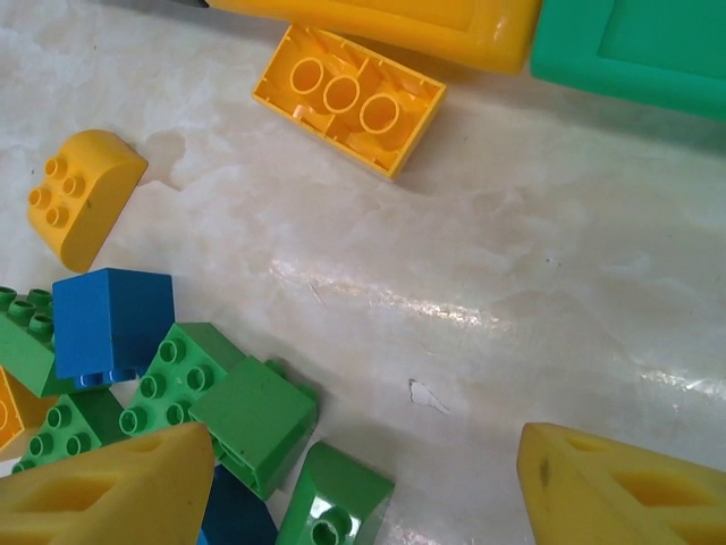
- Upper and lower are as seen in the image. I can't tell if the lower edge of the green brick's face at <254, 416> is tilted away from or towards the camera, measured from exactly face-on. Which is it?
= towards
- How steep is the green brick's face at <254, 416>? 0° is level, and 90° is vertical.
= 47 deg
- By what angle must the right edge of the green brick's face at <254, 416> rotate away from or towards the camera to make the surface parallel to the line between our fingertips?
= turn it 6 deg towards the camera
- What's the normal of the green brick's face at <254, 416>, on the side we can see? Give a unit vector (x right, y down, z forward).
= [0.10, -0.70, -0.71]
